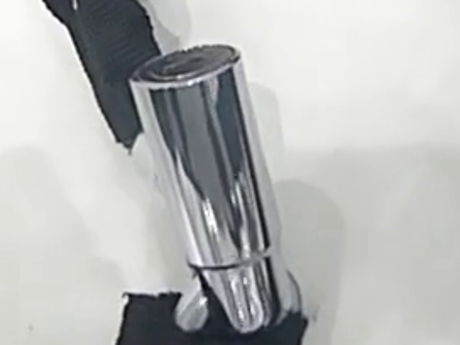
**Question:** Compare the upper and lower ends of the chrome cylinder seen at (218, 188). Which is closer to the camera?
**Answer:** the upper end

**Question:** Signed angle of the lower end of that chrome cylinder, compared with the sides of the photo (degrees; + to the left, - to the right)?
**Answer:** -16

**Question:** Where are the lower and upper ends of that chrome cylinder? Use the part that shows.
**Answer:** (259, 330) and (178, 50)

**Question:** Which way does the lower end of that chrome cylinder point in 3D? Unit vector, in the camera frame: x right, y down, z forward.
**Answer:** (0.24, 0.85, 0.47)

